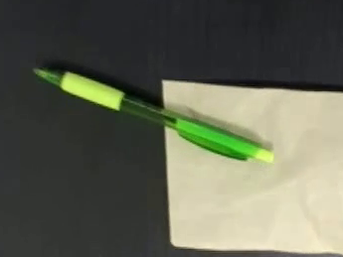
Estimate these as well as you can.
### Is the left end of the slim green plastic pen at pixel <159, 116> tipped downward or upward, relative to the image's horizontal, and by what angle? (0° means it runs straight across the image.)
Up by 21°.

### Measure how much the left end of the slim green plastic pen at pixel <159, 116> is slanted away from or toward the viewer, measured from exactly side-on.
Away by 6°.

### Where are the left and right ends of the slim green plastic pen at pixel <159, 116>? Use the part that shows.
<35, 67> and <272, 161>

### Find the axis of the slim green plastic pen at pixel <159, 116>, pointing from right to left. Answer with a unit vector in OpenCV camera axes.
[-0.93, -0.36, 0.08]

